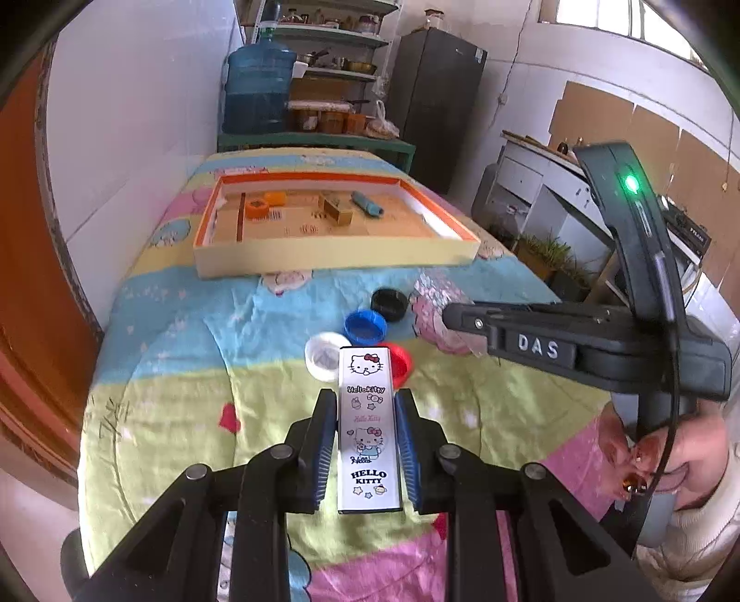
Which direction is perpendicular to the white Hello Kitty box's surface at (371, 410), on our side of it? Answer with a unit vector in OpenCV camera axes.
x=0.11, y=-0.67, z=-0.73
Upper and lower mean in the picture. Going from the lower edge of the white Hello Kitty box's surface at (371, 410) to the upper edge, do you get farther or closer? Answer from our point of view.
farther
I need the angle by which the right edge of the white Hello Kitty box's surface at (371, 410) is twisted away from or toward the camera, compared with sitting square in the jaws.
away from the camera by 5 degrees
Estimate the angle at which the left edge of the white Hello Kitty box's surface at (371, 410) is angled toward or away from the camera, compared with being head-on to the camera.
toward the camera by 7 degrees
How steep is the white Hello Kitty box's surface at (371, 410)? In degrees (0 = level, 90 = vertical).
9 degrees
